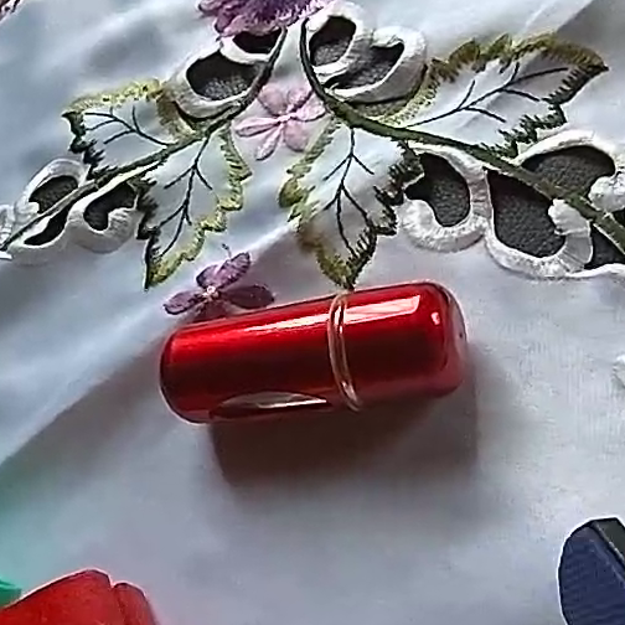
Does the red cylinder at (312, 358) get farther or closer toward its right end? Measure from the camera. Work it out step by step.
Ends: right (465, 331); left (159, 383)
Axis, left to right (right, down, forward): x=0.90, y=-0.18, z=-0.40
Result: Closer
